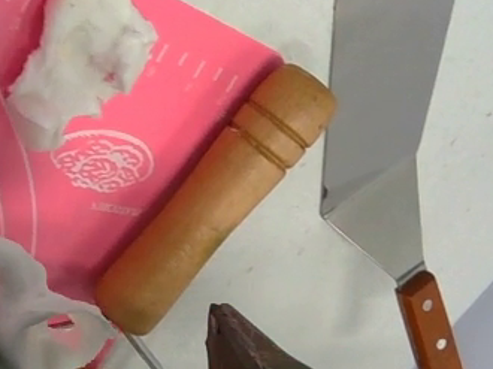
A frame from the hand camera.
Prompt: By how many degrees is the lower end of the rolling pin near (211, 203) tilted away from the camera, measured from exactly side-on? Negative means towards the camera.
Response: 7

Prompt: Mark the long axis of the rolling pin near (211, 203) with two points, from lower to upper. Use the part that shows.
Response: (112, 321) and (316, 79)

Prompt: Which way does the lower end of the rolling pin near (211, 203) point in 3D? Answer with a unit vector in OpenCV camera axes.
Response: [-0.64, 0.77, 0.06]

